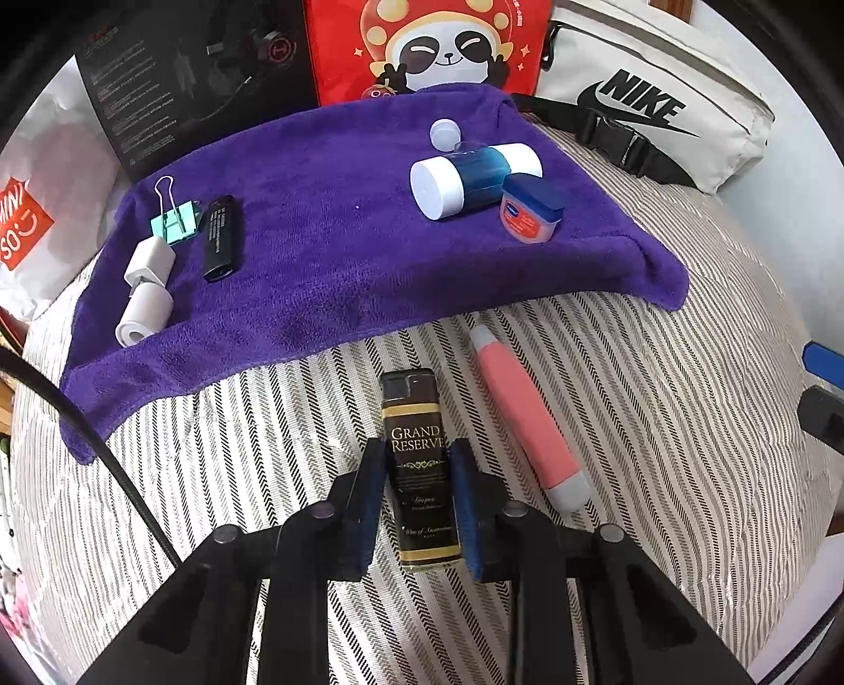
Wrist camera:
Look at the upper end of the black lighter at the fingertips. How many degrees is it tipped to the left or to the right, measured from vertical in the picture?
6 degrees left

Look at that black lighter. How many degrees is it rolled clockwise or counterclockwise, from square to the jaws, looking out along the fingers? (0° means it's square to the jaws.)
7 degrees CCW

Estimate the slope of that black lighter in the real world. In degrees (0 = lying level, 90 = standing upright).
1 degree

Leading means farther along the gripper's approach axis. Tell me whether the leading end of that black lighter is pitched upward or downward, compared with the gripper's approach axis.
up

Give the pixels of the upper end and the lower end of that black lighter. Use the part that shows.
column 409, row 369 and column 430, row 570

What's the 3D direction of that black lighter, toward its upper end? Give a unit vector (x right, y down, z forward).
x=-0.11, y=-0.87, z=0.49

